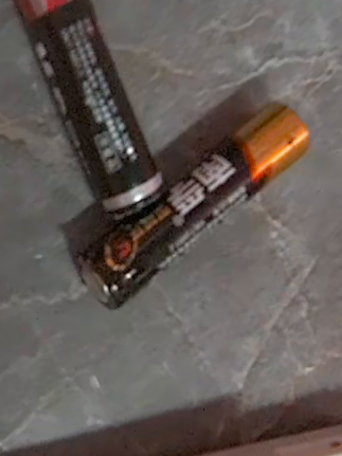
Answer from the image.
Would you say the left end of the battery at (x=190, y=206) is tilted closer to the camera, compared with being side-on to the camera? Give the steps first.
Ends: left (x=91, y=289); right (x=298, y=116)
Axis, right to left (right, down, forward): (-0.72, 0.58, -0.38)
Result: Yes.
